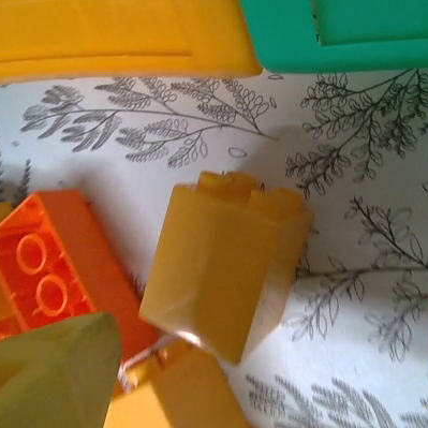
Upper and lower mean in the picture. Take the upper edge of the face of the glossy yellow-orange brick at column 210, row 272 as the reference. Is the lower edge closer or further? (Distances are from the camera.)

further

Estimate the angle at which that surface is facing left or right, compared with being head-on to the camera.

left by 29°

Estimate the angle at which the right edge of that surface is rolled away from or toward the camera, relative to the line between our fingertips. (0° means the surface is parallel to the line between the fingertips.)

toward the camera by 20°

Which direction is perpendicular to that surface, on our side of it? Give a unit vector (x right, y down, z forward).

[-0.46, 0.08, -0.88]

